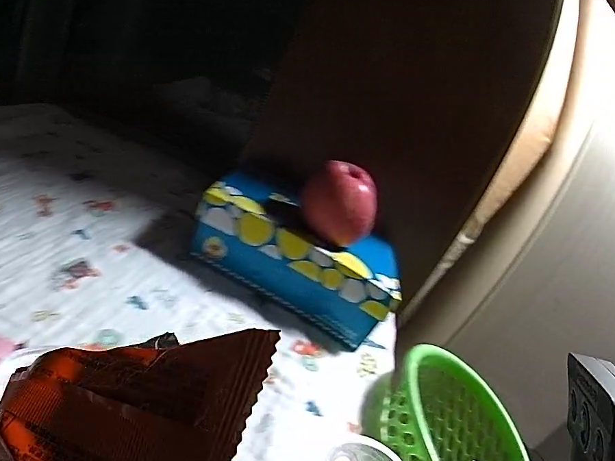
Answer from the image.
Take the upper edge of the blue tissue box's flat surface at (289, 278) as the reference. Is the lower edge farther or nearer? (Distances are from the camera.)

farther

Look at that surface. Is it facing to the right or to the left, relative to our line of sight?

left

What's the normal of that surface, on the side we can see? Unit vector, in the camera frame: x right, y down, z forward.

[-0.17, 0.44, -0.88]

